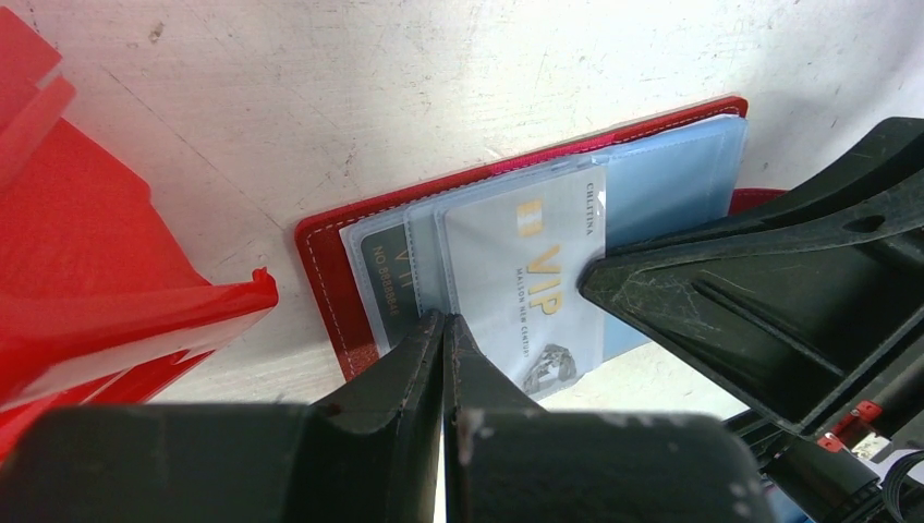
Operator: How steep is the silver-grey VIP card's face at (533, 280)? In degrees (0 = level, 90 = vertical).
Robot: 5°
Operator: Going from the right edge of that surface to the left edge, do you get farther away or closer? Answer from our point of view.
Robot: Closer
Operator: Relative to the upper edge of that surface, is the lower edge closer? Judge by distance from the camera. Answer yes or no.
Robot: No
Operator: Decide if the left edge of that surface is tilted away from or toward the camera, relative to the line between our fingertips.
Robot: Toward the camera
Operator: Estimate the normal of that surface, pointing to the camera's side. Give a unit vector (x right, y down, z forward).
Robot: x=0.38, y=0.47, z=-0.80
